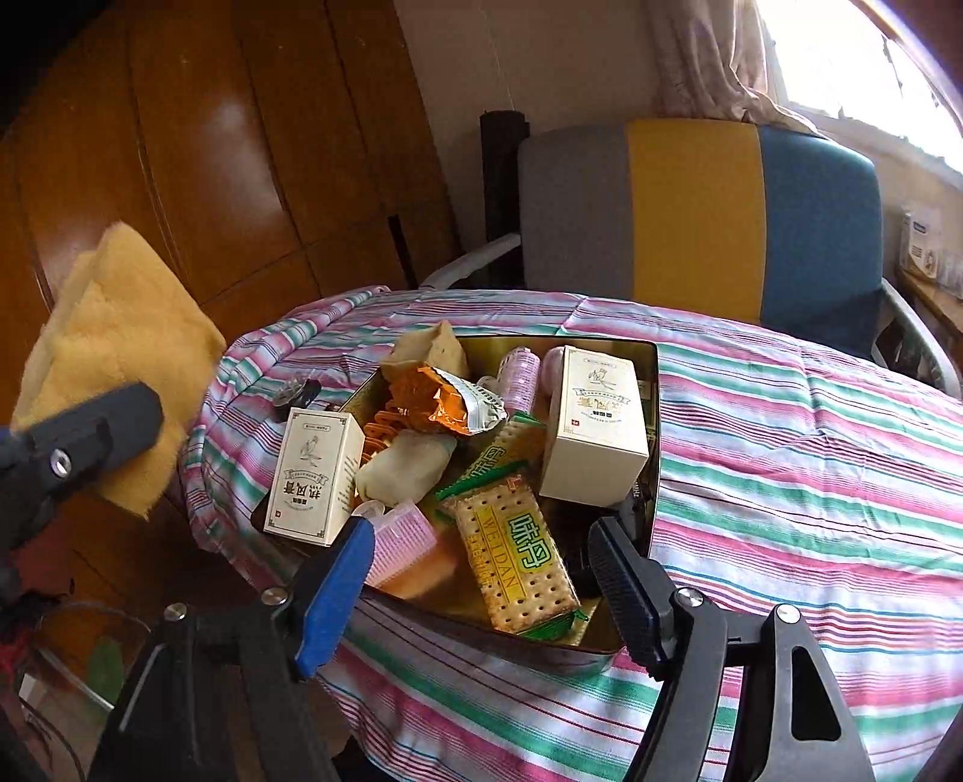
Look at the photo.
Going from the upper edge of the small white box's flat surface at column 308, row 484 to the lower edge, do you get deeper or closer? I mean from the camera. Closer
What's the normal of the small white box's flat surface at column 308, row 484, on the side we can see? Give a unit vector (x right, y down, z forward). (0.04, -0.46, -0.89)
